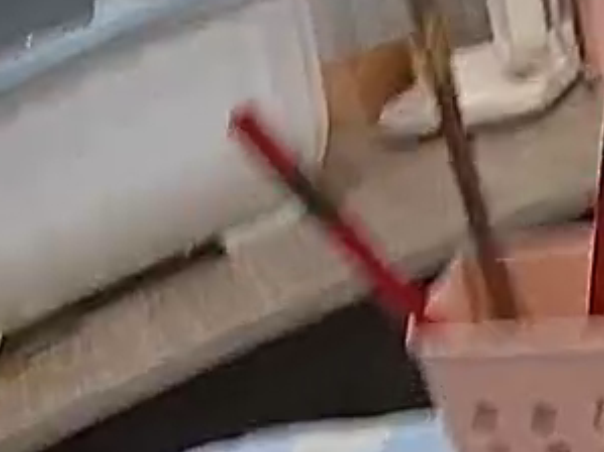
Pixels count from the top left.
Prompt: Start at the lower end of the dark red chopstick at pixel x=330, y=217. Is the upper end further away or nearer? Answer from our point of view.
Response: Nearer

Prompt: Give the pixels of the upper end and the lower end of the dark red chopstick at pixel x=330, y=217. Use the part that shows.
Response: x=234, y=108 and x=427, y=325

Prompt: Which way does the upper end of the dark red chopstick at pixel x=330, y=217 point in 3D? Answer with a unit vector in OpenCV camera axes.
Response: x=-0.66, y=-0.71, z=-0.24

